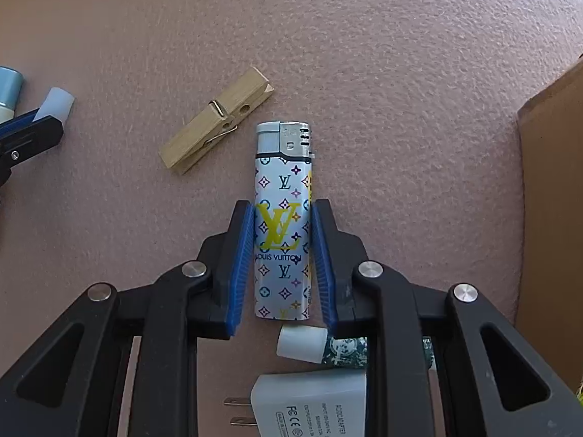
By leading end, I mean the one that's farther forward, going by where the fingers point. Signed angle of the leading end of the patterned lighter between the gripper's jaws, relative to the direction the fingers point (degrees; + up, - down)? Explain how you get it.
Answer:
Ends: upper (x=285, y=121); lower (x=281, y=320)
Axis, lower to upper (right, down, forward): (0.02, -1.00, -0.03)
Fingers: (-0.03, -0.52, 0.85)
Result: 61
